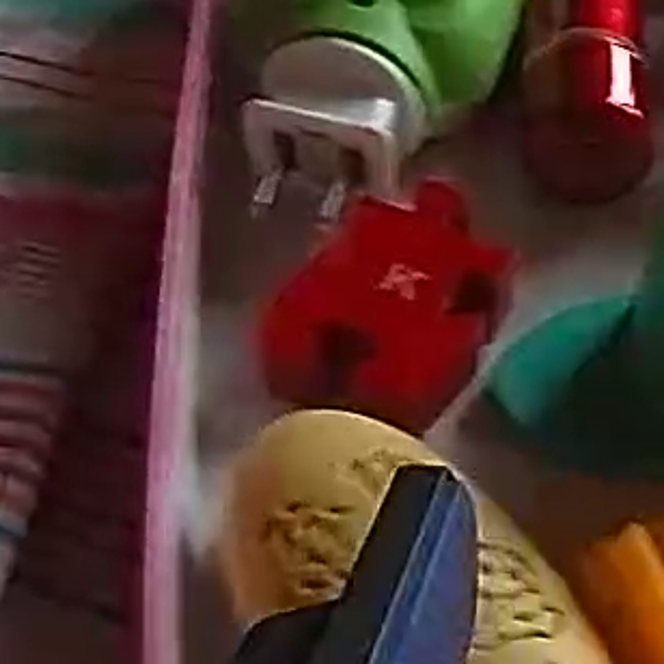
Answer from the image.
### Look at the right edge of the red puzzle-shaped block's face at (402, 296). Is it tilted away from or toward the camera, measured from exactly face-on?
Away

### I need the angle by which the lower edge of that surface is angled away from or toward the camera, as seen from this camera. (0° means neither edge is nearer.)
32 degrees toward

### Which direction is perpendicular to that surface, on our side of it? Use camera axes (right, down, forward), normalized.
(0.08, -0.50, -0.86)

